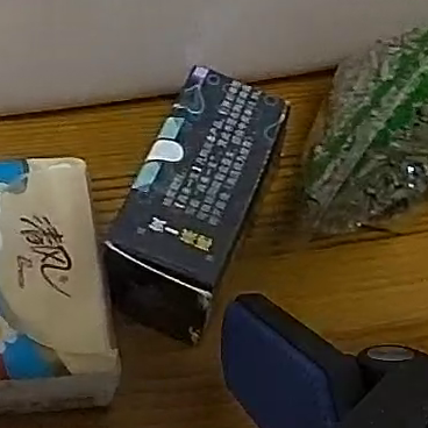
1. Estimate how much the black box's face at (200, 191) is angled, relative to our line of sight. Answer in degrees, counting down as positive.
-32
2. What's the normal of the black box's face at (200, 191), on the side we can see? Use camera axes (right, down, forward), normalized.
[0.18, -0.50, -0.85]
